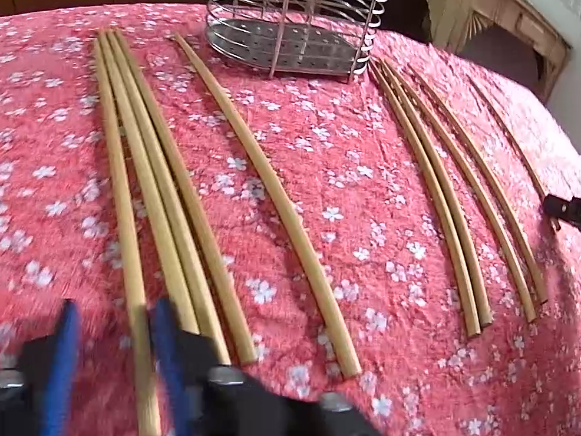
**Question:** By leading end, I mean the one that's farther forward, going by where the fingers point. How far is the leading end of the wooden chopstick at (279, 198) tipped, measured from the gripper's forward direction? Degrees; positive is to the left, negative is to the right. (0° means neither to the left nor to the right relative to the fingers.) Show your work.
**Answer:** Ends: upper (177, 33); lower (354, 376)
Axis, lower to upper (right, down, forward): [-0.40, -0.78, 0.48]
Fingers: [-0.45, -0.26, 0.85]
Result: 10

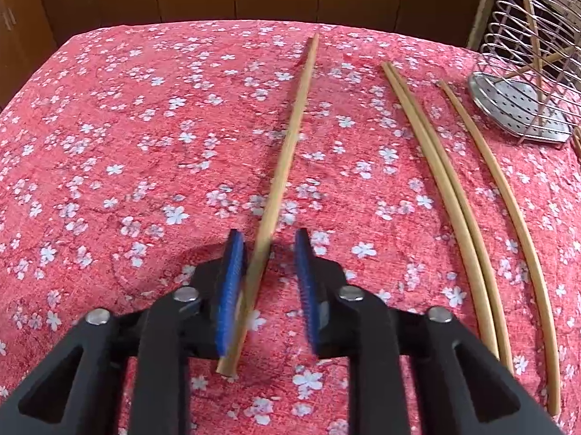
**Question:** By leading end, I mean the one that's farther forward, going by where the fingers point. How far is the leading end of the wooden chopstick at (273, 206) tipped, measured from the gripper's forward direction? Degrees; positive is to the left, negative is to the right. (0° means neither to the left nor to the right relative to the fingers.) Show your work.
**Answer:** Ends: upper (316, 33); lower (226, 376)
Axis, lower to upper (right, down, forward): [0.19, -0.86, 0.48]
Fingers: [-0.08, -0.43, 0.90]
Result: -16

